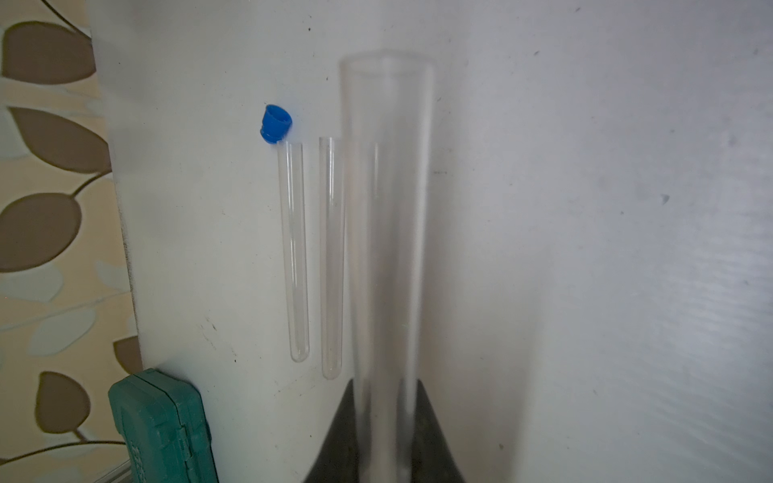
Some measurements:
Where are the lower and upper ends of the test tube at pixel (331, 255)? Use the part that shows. (332, 379) and (331, 137)
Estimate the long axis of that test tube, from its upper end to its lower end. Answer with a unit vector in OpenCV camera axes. (-0.05, 0.97, 0.26)
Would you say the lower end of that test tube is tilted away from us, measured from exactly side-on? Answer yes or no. yes
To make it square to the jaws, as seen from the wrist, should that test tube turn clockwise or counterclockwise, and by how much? turn it 3 degrees CCW
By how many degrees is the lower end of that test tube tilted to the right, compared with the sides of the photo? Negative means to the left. 0
